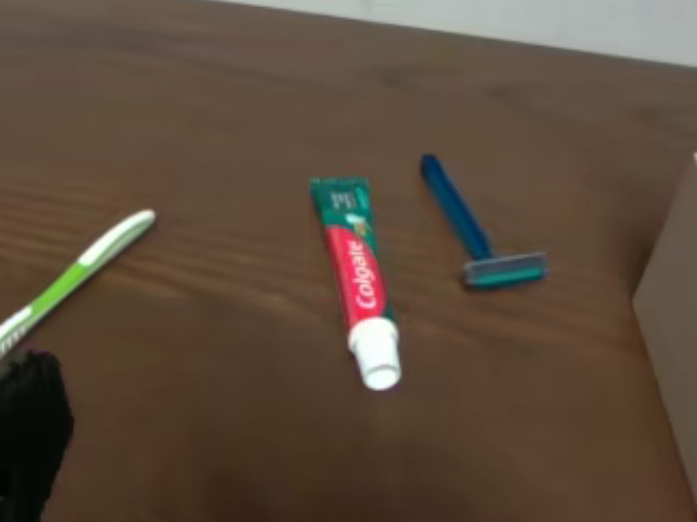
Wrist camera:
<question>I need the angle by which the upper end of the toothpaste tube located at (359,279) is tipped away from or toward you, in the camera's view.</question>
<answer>46 deg away</answer>
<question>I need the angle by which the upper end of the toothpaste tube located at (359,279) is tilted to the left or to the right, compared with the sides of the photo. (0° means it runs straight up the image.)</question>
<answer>12 deg left</answer>
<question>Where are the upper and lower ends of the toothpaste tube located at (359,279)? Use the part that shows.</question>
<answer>(337,174) and (383,389)</answer>
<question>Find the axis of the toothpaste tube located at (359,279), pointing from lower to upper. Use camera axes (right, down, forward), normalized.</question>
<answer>(-0.14, -0.67, 0.73)</answer>
